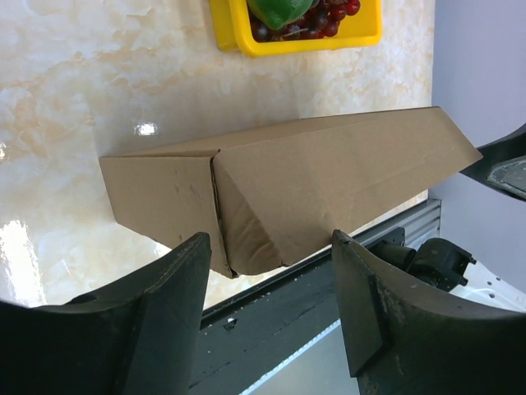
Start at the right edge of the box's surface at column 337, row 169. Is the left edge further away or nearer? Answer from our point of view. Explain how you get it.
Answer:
Normal (right, down, forward): [0.50, -0.40, -0.77]
Result: Nearer
